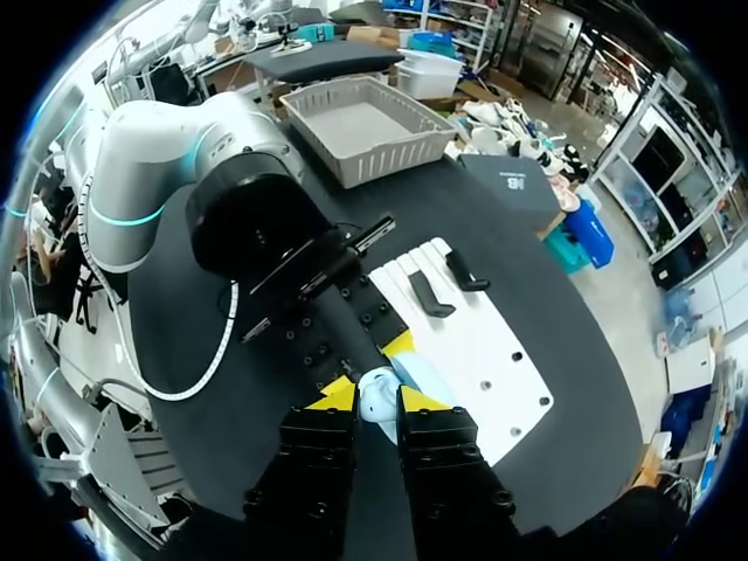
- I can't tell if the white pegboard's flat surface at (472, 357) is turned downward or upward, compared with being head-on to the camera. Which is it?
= up
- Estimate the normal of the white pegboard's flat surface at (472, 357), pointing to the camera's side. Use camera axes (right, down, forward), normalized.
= [0.03, -0.42, -0.91]
